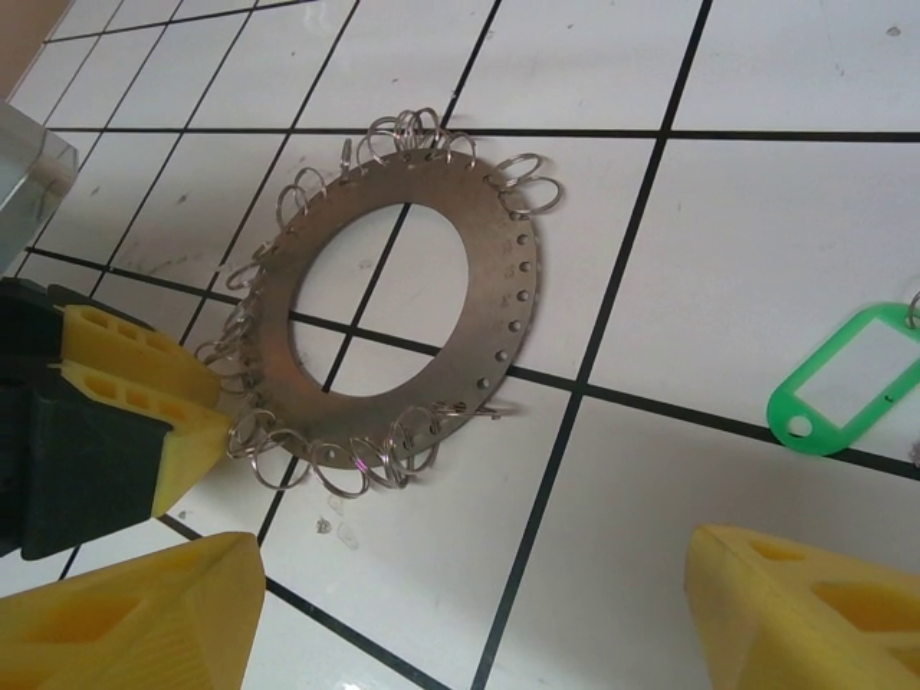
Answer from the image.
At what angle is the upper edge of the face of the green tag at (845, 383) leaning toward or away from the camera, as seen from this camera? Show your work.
Normal (right, down, forward): [-0.47, -0.39, -0.79]
Result: 20° away
